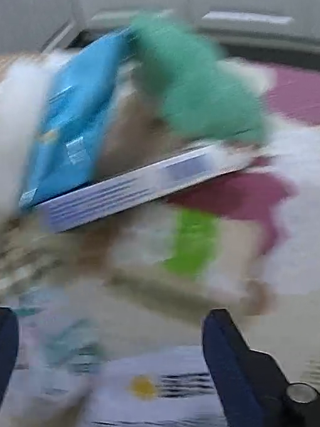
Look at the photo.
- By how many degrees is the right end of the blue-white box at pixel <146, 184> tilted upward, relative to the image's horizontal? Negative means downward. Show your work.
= Ends: right <254, 146>; left <38, 224>
Result: 20
